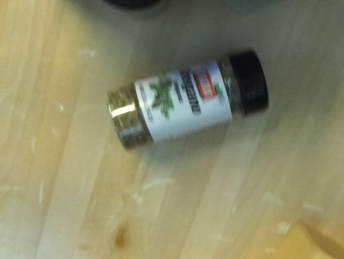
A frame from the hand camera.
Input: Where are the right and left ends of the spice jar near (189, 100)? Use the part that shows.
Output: (264, 76) and (113, 123)
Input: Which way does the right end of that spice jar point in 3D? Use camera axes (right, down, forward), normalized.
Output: x=0.95, y=-0.31, z=-0.01
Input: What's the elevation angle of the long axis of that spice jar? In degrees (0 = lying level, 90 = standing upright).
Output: 2°
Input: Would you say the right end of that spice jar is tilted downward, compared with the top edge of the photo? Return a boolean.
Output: False
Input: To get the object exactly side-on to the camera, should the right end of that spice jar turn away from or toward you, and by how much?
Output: Turn it toward me by 3°
